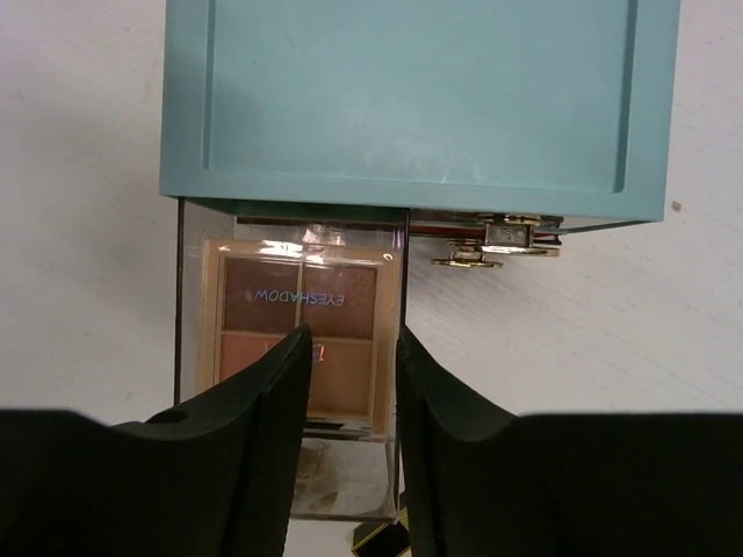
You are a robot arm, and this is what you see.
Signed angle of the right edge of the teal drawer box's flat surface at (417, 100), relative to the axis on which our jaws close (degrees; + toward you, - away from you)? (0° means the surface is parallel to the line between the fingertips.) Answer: 0
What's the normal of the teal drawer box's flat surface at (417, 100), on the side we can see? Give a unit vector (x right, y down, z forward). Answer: (0.00, 0.01, -1.00)
